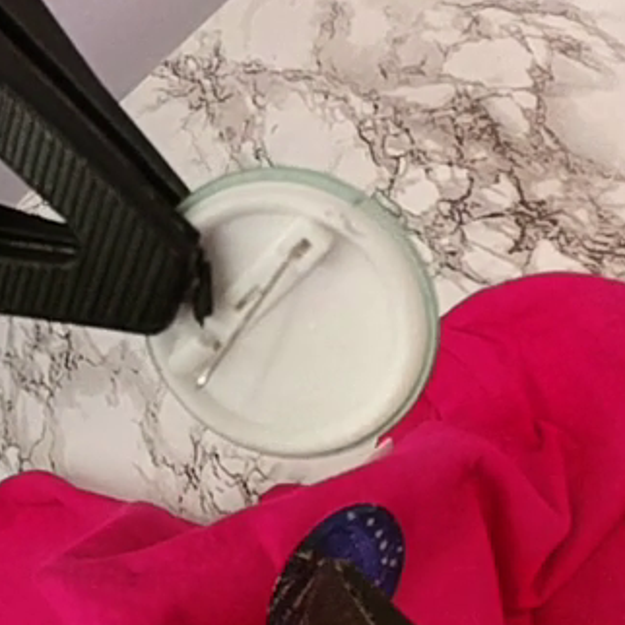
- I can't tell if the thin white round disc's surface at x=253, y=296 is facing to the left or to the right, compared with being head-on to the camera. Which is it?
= to the left
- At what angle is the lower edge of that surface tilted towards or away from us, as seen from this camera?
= 25 degrees away from us
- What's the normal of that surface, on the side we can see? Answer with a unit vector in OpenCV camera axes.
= x=-0.19, y=0.43, z=-0.88
